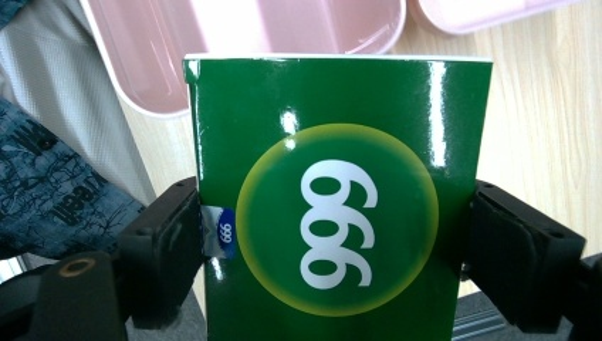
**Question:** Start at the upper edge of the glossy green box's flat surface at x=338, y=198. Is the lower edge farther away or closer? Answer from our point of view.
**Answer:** Farther away

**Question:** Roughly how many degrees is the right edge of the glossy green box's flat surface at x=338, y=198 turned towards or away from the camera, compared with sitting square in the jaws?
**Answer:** 1 deg towards the camera

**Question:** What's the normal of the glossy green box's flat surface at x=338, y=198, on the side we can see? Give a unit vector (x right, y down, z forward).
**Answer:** (-0.01, 0.21, -0.98)

